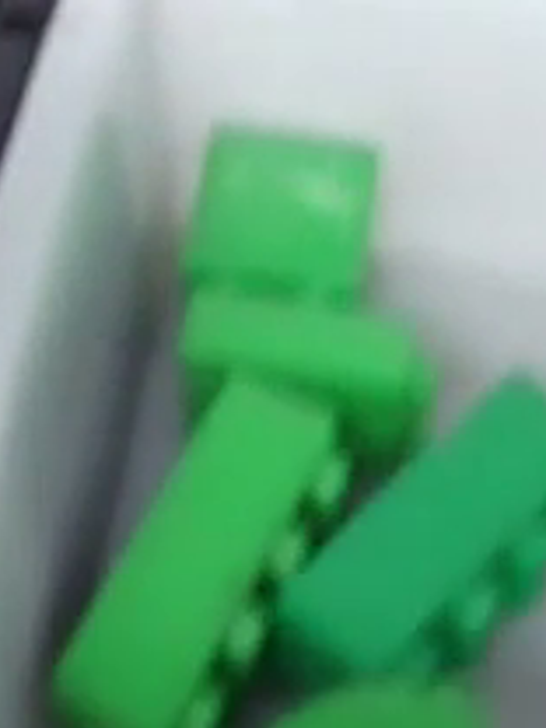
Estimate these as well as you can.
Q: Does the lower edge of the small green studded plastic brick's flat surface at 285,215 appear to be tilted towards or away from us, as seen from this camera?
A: Towards
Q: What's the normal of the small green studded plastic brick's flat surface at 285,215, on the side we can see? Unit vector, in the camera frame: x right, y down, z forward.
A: (0.07, -0.55, -0.83)
